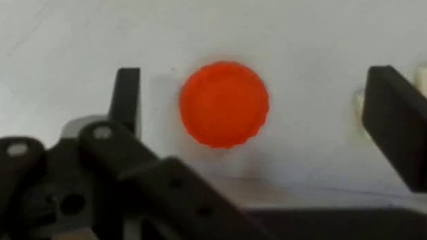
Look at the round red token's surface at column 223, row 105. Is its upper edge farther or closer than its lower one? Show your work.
Normal (right, down, forward): x=0.15, y=0.44, z=-0.89
Result: Closer
